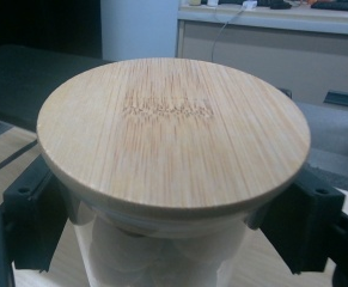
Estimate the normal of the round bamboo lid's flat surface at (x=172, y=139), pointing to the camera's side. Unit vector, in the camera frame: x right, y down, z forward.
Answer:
(0.10, -0.77, -0.63)
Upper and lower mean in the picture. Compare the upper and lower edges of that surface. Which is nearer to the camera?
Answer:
the lower edge
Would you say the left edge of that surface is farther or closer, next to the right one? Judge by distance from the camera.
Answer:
closer
